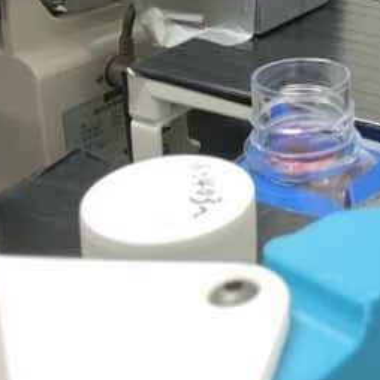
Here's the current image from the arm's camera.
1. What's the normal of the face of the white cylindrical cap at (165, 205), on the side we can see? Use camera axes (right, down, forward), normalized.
x=-0.05, y=-0.84, z=-0.54
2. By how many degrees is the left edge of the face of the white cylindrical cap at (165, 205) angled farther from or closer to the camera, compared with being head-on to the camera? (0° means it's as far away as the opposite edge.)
Farther by 6°
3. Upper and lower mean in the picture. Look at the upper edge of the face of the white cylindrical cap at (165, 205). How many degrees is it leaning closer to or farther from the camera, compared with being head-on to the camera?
Farther by 56°
